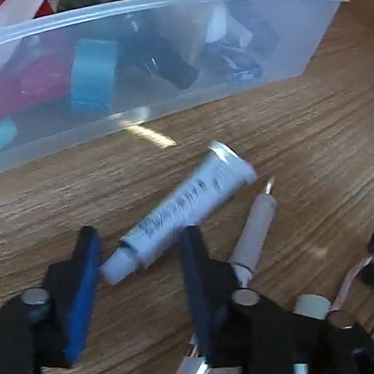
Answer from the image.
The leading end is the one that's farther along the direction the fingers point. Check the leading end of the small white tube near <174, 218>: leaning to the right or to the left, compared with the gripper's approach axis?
Right
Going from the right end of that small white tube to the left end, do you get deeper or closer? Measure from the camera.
Closer
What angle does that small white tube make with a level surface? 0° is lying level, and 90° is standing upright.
7 degrees
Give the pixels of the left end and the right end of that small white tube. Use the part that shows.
<103, 278> and <242, 156>
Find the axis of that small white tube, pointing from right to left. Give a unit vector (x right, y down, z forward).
x=-0.70, y=0.60, z=-0.40
